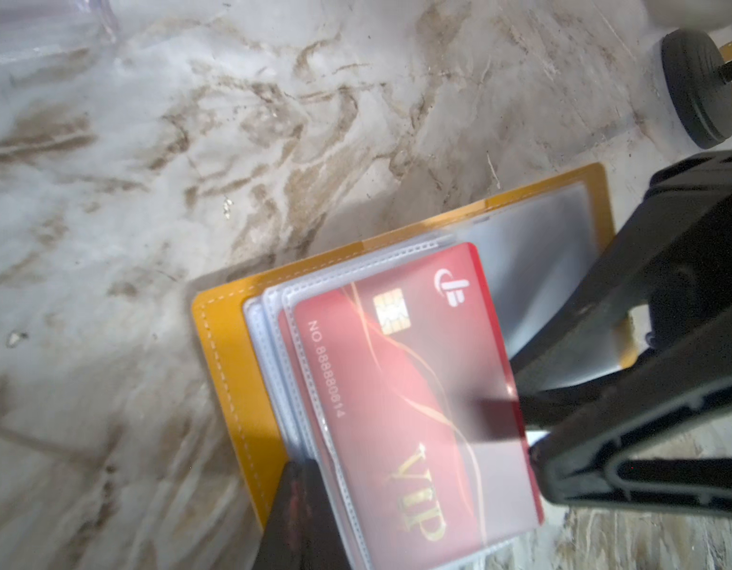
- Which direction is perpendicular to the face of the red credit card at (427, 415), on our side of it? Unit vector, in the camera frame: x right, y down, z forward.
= (0.27, -0.03, -0.96)
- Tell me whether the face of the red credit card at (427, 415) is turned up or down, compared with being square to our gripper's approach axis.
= up
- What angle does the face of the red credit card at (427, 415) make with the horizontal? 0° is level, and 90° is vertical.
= 22°
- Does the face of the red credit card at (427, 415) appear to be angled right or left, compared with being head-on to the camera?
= right
